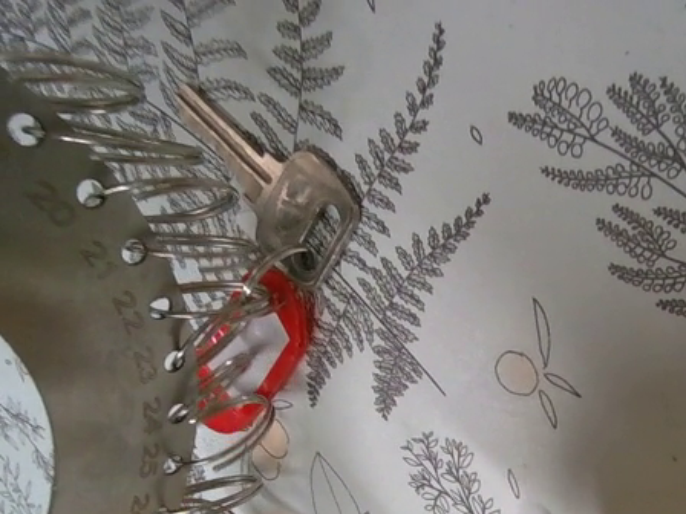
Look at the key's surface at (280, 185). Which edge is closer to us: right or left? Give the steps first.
Normal (right, down, forward): [-0.64, 0.07, -0.77]
Result: right
